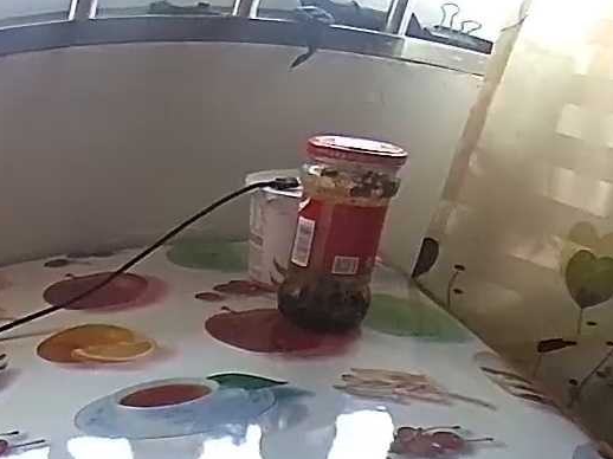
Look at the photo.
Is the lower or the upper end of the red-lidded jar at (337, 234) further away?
The lower end.

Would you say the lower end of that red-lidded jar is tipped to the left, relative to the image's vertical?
Yes.

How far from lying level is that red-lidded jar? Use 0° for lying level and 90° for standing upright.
88°.

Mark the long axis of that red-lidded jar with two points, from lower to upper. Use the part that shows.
(319, 332) and (357, 138)

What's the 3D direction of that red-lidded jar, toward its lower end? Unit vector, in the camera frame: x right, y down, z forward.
[-0.12, 0.97, 0.23]

